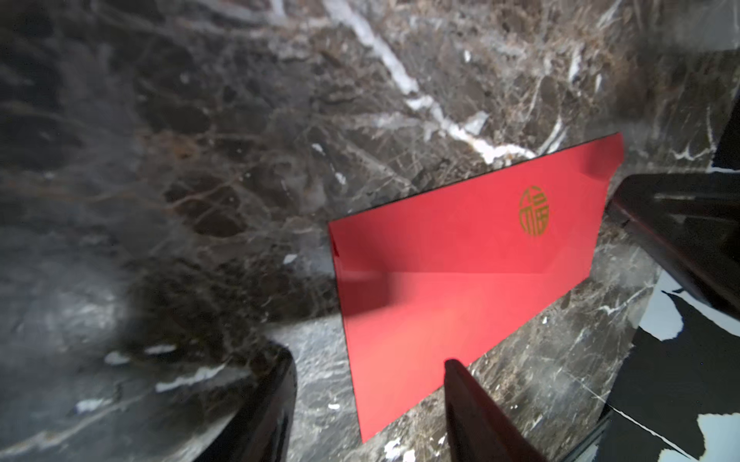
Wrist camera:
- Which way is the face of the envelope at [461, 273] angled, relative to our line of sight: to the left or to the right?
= To the right.
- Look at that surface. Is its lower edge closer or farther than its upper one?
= Farther.
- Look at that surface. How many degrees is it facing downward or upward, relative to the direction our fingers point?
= Upward by 7°.
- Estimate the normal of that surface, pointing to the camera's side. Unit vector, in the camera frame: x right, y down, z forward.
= [0.51, 0.31, -0.81]
